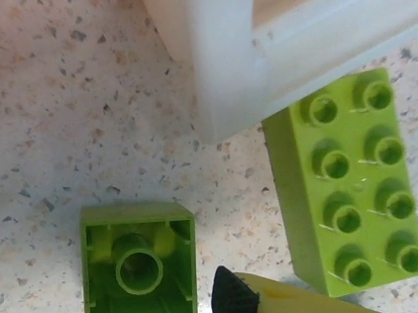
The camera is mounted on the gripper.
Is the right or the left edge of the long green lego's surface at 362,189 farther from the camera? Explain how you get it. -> Normal (right, down, forward): [0.27, 0.08, -0.96]
Result: The right edge
